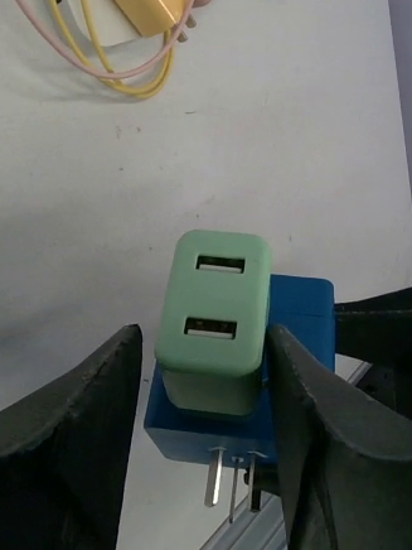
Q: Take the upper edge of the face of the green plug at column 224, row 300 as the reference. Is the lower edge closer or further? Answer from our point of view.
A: closer
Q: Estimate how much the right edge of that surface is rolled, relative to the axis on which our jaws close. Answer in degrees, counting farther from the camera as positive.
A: -4
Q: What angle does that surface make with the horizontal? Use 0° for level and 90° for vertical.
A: 57 deg
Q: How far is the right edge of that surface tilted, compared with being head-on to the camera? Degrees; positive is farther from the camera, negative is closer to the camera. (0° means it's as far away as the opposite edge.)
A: -4
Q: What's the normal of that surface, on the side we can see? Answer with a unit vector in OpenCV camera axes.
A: [-0.10, -0.33, -0.94]
